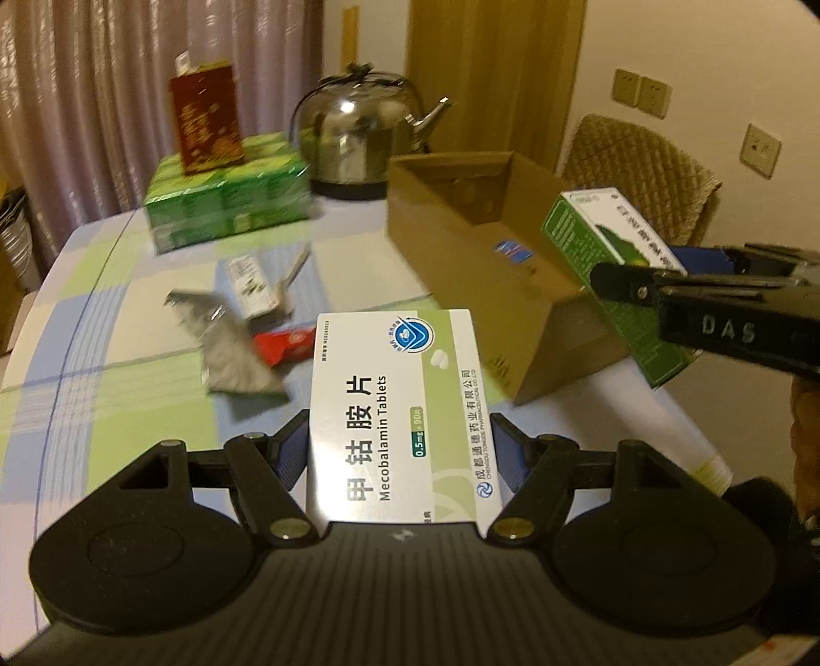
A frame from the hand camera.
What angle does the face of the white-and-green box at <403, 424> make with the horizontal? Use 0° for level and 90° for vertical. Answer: 11 deg
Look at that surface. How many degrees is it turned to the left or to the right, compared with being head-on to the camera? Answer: right by 1 deg
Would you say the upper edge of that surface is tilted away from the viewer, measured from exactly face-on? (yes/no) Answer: yes
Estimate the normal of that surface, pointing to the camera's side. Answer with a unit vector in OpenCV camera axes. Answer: (0.03, -0.57, -0.82)
